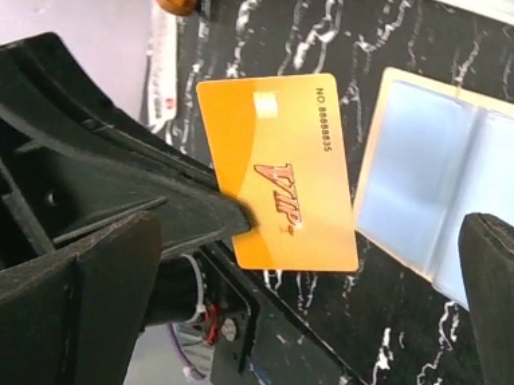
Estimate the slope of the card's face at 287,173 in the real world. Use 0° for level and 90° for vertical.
46°
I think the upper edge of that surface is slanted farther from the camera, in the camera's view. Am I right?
No
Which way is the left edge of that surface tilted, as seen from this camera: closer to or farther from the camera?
Farther from the camera
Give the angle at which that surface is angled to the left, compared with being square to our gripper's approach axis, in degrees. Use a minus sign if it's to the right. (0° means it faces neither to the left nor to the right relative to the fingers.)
14
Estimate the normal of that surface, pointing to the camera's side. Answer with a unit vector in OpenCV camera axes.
(-0.33, 0.47, -0.82)
